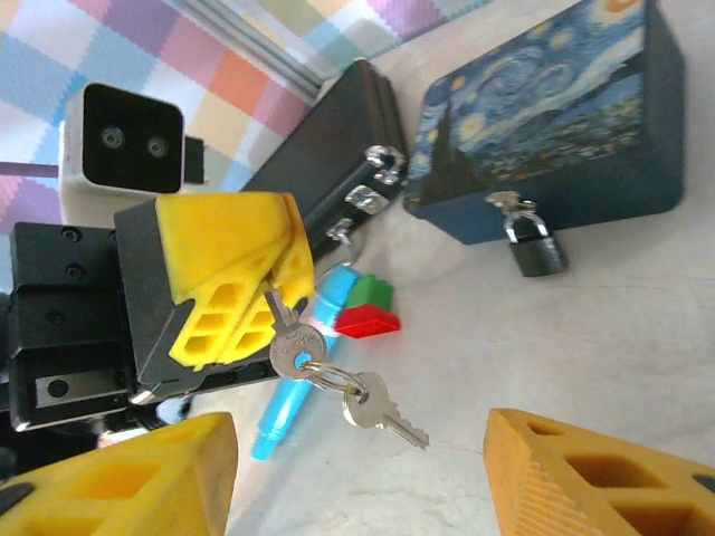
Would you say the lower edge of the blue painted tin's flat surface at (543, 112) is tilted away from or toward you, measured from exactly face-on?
toward me
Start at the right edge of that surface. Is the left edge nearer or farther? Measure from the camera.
farther
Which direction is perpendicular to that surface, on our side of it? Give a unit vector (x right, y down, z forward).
x=-0.75, y=-0.33, z=-0.58
